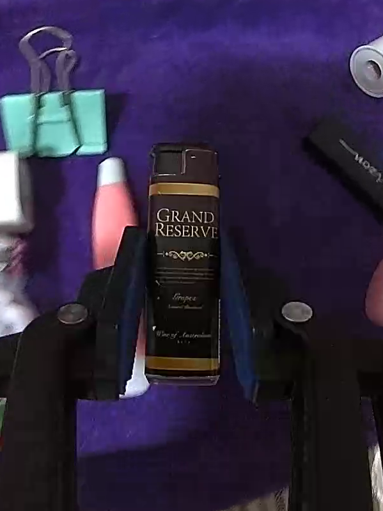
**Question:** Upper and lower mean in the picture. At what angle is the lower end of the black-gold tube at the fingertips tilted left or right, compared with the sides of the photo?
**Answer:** 1° right

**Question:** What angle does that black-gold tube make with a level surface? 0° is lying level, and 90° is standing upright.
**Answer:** 2°

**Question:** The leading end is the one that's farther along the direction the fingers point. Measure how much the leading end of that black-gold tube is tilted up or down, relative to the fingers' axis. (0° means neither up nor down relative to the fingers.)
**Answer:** 50° up

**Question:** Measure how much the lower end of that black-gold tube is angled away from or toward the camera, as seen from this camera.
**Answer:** 7° toward

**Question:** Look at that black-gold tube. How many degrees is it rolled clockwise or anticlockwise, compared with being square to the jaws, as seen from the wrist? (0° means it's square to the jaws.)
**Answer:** 1° anticlockwise

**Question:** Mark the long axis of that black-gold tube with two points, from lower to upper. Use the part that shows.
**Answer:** 185,384 and 182,144

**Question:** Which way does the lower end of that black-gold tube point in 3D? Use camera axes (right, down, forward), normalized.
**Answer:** [0.02, 0.99, -0.13]

